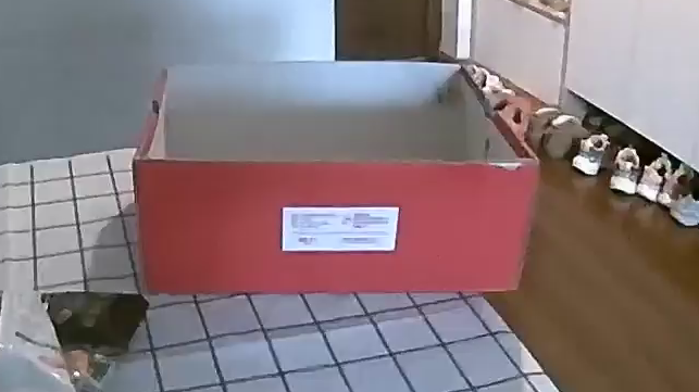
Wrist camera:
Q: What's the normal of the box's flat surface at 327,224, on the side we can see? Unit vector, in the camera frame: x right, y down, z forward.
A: (0.10, 0.49, -0.86)
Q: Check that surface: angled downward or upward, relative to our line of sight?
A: down
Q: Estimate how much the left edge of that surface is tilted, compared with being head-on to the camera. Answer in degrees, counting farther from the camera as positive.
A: -5
